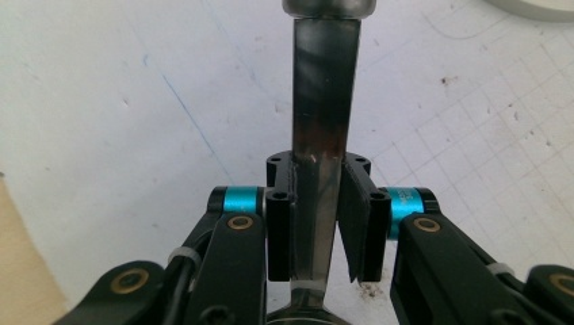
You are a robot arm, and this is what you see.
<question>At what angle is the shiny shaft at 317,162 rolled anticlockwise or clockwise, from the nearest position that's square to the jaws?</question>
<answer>2 deg clockwise</answer>
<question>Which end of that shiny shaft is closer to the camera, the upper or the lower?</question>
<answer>upper</answer>
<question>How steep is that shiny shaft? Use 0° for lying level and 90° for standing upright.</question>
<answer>29 deg</answer>
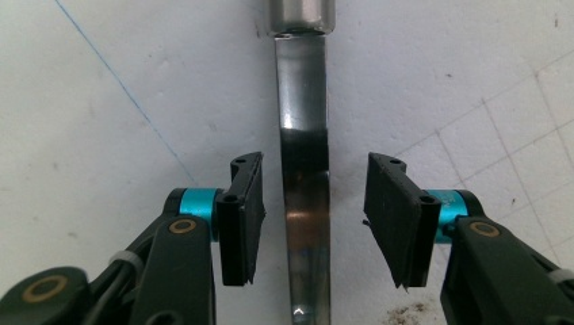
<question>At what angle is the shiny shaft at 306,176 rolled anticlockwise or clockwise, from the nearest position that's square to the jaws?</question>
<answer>3 deg anticlockwise</answer>
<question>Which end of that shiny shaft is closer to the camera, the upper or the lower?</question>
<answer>upper</answer>
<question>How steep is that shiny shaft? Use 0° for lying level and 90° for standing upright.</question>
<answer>0 deg</answer>
